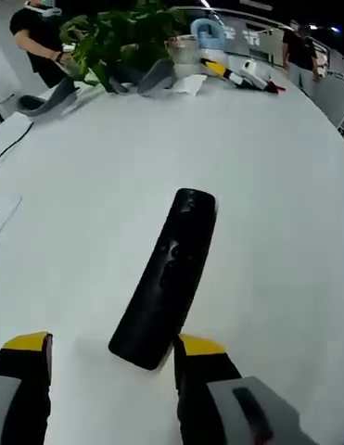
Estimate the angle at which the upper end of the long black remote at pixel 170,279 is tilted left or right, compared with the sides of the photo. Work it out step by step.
Ends: upper 199,190; lower 131,363
Result: right by 21 degrees
